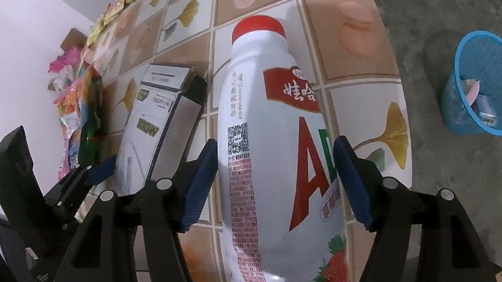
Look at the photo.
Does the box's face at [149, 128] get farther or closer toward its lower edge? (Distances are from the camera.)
closer
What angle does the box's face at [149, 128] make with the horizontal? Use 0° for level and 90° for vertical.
4 deg
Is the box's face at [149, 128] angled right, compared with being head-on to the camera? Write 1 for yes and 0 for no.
0
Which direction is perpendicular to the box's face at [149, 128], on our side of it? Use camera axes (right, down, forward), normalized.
[-0.47, -0.21, -0.86]
